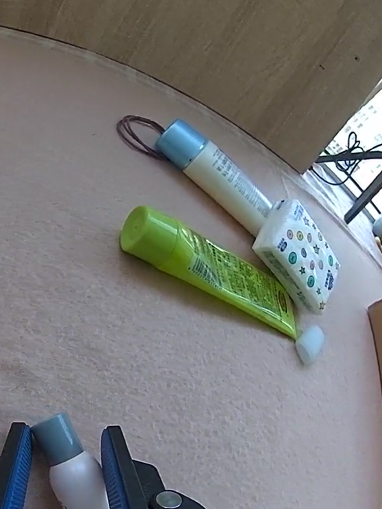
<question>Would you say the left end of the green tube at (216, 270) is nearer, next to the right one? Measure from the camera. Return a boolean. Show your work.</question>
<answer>Ends: left (124, 222); right (303, 325)
Axis, right to left (right, down, forward): (-0.71, -0.37, -0.60)
Result: true</answer>
